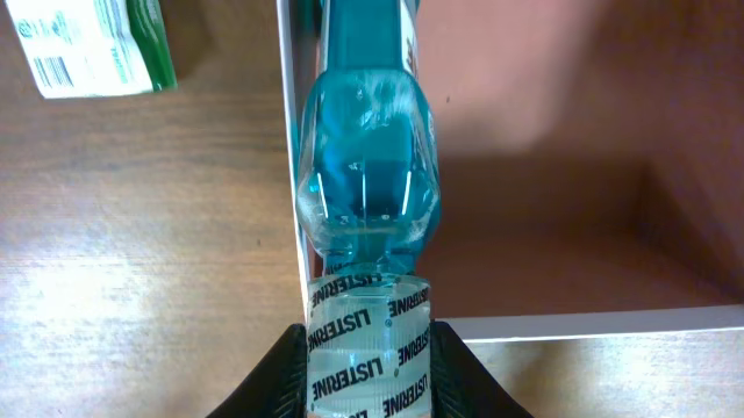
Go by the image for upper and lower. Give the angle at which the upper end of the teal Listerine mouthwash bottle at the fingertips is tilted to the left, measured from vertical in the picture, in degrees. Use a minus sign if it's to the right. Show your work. Ends: upper (369, 0); lower (368, 417)
Result: 0
